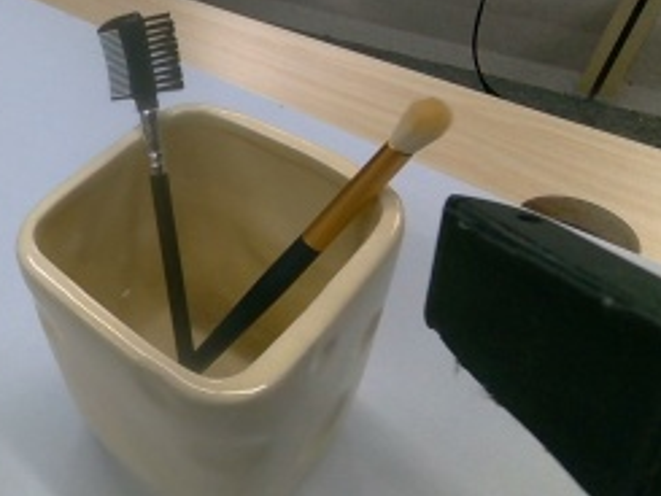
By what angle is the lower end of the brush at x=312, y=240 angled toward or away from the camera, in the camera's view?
26 degrees away
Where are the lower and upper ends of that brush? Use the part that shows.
x=193, y=368 and x=441, y=101
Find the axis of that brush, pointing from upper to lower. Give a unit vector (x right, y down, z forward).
[-0.62, 0.68, 0.40]
